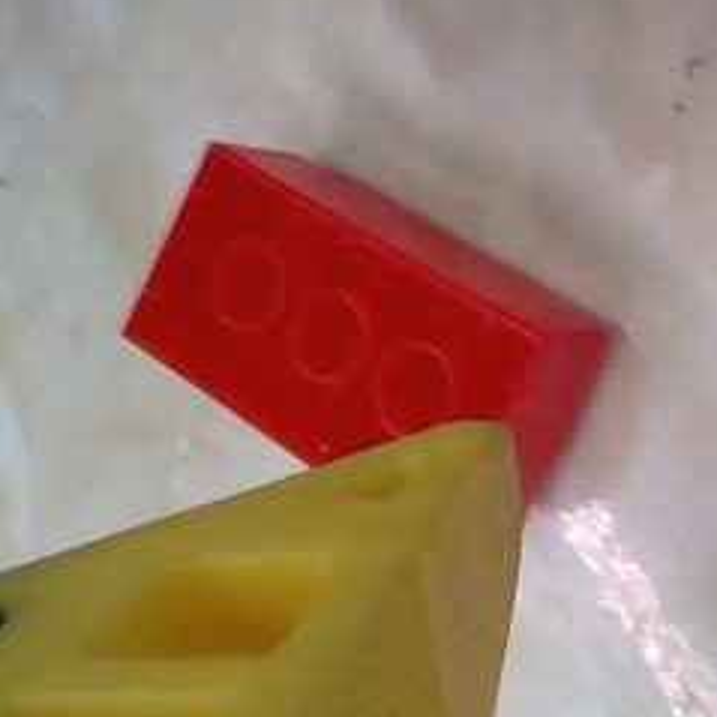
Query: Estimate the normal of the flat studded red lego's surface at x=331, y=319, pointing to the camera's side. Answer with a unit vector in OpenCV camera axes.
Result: (-0.58, 0.06, -0.81)
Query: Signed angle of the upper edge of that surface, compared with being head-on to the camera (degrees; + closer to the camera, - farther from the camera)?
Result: 2
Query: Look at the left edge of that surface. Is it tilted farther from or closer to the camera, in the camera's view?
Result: farther from the camera
